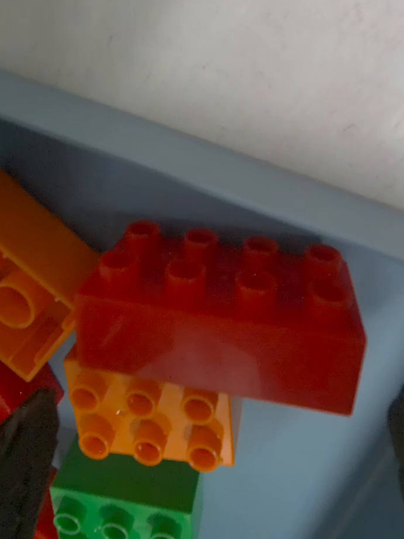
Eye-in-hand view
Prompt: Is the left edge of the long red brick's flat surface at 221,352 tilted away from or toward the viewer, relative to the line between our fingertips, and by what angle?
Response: away by 8 degrees

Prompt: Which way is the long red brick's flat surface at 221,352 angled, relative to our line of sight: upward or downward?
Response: down

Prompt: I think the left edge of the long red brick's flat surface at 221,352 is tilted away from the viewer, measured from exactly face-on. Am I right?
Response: yes

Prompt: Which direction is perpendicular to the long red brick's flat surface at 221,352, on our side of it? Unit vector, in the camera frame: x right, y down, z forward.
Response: (-0.19, 0.53, -0.83)

